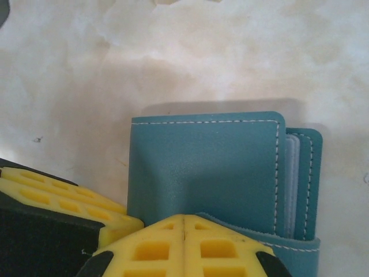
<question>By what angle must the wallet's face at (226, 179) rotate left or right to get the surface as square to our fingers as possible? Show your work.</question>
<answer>Normal (right, down, forward): x=-0.35, y=-0.05, z=-0.94
Fingers: x=0.00, y=-0.42, z=0.91
Result: turn it 23° right</answer>
